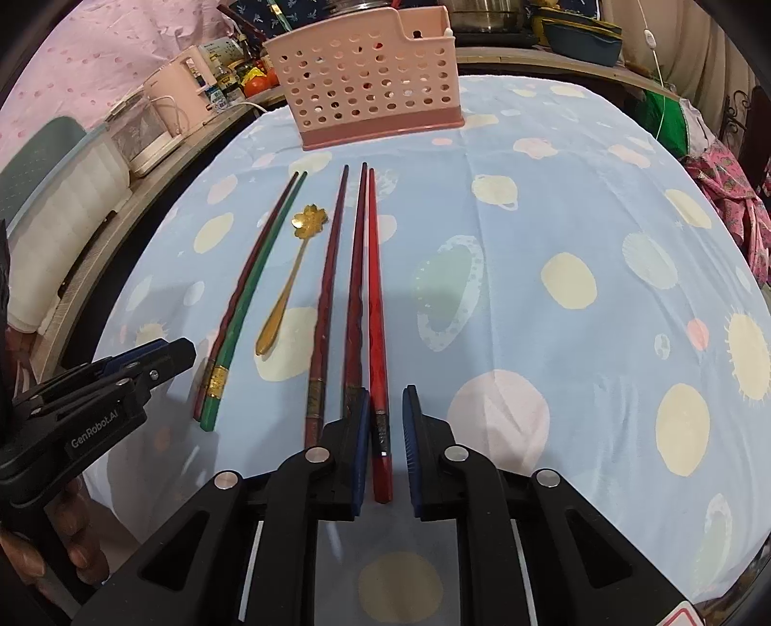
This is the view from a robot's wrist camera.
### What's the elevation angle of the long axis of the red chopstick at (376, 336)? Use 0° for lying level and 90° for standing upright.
1°

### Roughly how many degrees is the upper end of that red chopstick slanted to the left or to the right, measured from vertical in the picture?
2° to the left

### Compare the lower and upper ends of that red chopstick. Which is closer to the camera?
the lower end

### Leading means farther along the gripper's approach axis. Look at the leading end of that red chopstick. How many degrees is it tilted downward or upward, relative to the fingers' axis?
43° upward

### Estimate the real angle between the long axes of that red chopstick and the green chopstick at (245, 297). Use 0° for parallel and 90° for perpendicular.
8°

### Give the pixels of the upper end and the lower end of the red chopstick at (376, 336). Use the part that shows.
(371, 169) and (384, 503)

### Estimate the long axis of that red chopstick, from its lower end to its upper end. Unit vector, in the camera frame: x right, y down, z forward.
x=-0.05, y=-0.83, z=0.56

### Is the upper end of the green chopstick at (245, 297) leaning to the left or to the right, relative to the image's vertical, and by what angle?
21° to the right

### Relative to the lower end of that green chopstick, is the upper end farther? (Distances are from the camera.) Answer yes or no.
yes

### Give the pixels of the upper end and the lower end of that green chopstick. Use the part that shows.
(305, 171) and (205, 431)

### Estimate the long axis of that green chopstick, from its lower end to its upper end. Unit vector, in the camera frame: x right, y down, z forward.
x=0.09, y=-0.84, z=0.53

